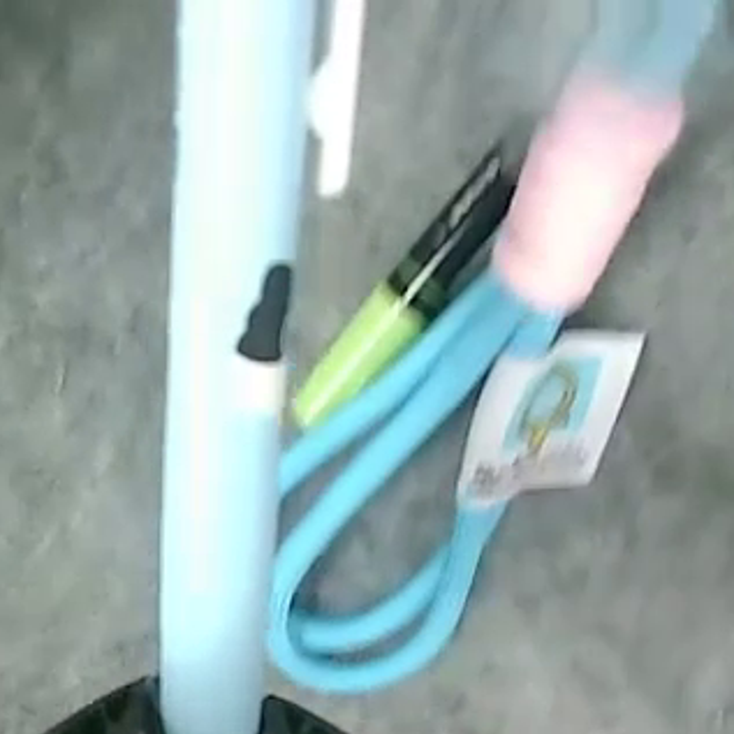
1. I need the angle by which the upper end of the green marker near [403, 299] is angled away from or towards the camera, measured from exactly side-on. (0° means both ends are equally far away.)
towards by 4°
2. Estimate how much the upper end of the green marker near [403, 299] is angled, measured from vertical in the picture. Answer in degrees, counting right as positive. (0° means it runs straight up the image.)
40
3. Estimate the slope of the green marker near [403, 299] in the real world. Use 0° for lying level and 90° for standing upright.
4°
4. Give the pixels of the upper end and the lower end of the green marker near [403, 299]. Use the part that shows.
[517, 163] and [299, 424]
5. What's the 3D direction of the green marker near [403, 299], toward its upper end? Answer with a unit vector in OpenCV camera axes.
x=0.64, y=-0.75, z=-0.13
